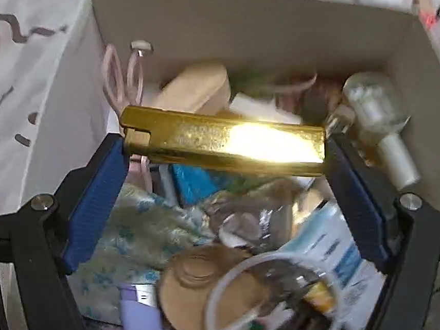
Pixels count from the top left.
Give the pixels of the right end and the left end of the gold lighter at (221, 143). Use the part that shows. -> (325, 152) and (118, 127)
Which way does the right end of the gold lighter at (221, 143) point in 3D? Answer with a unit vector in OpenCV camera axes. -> x=0.99, y=0.12, z=0.03
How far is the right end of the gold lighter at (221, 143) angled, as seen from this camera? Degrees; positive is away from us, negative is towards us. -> 2
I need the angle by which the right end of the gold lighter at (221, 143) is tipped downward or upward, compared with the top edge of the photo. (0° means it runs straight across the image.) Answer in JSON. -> {"direction": "down", "degrees": 7}
